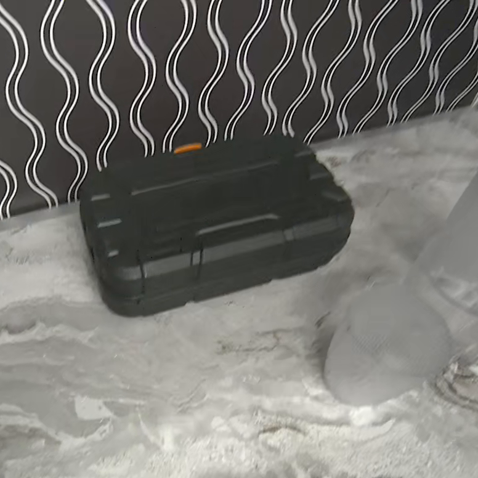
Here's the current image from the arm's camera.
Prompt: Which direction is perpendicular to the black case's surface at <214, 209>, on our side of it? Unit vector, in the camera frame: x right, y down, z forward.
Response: x=0.19, y=-0.69, z=-0.70

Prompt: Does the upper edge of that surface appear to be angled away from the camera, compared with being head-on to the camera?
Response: yes

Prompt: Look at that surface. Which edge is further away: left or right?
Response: the right edge

